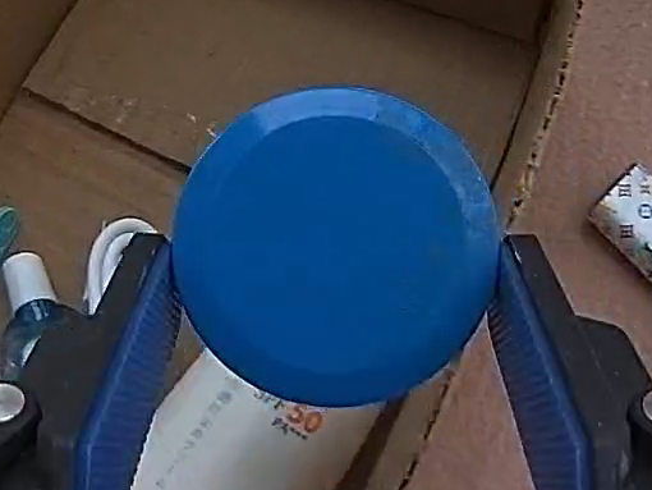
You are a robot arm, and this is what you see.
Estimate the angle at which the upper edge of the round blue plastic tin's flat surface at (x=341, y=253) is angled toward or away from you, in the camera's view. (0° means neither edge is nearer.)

0°

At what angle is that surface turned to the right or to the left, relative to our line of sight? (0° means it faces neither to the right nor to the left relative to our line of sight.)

1° left

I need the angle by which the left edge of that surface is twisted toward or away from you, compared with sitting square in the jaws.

2° away

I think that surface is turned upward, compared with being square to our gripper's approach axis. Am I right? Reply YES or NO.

YES

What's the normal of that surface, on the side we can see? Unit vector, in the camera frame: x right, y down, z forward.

[-0.04, -0.02, -1.00]

